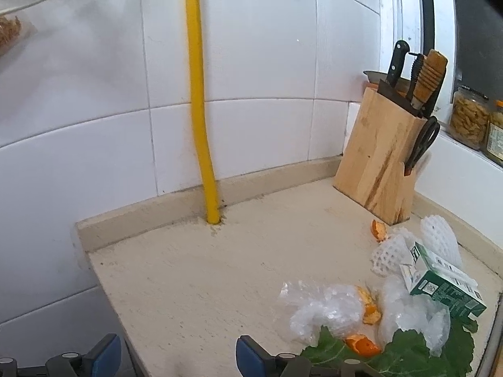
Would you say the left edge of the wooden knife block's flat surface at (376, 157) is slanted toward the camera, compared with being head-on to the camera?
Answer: no
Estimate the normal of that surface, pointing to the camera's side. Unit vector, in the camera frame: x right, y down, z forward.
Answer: [-0.84, 0.17, -0.52]
